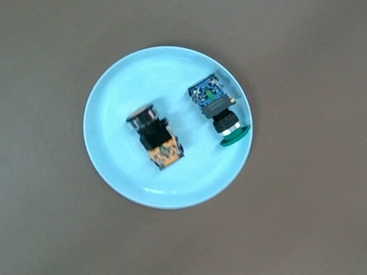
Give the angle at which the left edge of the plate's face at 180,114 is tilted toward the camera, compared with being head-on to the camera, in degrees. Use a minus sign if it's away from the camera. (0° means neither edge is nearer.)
3

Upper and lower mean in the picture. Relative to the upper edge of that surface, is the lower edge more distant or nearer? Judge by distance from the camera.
more distant

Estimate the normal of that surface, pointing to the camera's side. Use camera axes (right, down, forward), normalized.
(0.06, 0.23, -0.97)

